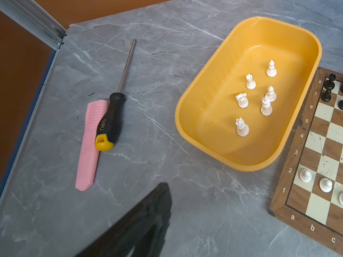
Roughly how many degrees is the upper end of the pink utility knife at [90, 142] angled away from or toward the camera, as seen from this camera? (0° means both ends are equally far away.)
Away by 22°
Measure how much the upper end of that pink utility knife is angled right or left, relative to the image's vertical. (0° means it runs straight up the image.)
Right by 8°
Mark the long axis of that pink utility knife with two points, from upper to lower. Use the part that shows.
[96, 99] and [83, 190]
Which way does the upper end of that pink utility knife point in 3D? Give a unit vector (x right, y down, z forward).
x=-0.10, y=-0.91, z=0.39
